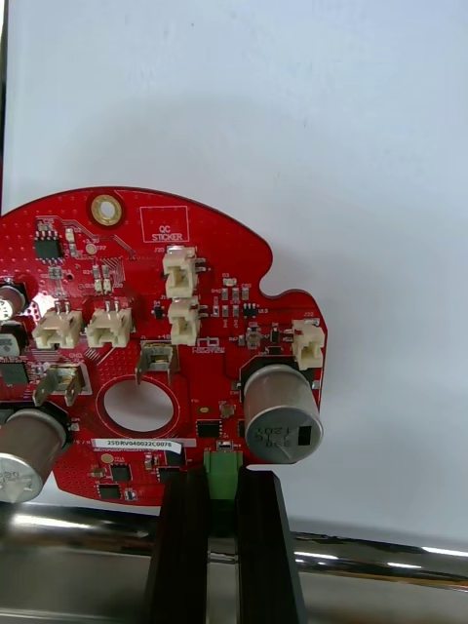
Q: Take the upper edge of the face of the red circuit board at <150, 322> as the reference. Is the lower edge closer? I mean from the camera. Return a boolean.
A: False
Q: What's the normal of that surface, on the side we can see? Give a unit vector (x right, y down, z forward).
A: [0.05, 0.43, -0.90]
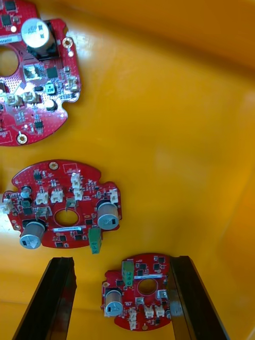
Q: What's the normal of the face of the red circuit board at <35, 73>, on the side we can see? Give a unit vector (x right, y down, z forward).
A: [0.11, 0.19, -0.97]
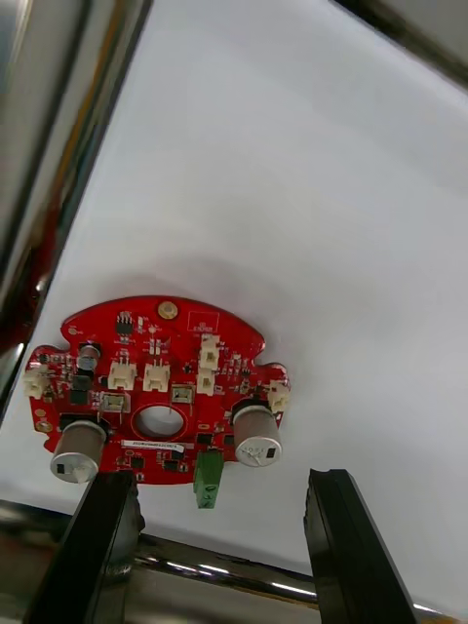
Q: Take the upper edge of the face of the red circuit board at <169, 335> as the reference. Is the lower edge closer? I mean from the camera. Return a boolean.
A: False
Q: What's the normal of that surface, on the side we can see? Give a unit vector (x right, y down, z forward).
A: [0.10, 0.53, -0.85]
